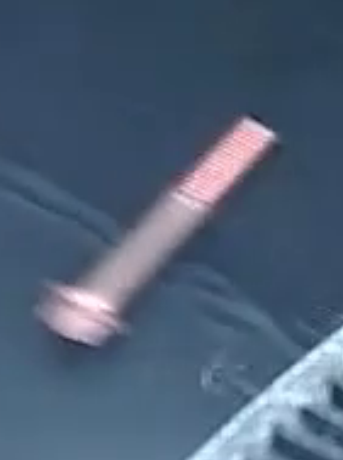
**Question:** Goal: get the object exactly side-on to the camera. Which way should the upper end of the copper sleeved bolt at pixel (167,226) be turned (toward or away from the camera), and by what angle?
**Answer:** Turn it 4° toward the camera

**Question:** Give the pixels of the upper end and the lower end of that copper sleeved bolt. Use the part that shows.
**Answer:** (264,124) and (61,338)

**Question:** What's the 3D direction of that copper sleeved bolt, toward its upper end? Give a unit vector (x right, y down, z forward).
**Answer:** (0.66, -0.75, 0.06)

